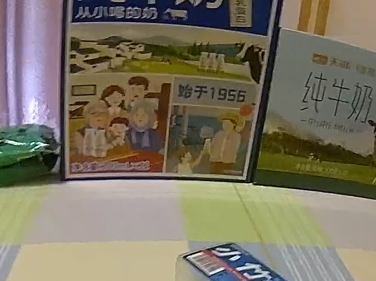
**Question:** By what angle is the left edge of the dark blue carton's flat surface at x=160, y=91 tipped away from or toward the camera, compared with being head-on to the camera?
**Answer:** Toward the camera by 7°

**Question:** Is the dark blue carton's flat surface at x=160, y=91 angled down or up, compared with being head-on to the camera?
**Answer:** Down

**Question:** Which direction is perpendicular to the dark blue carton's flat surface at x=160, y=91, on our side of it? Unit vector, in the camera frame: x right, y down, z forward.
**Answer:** x=0.18, y=0.28, z=-0.94

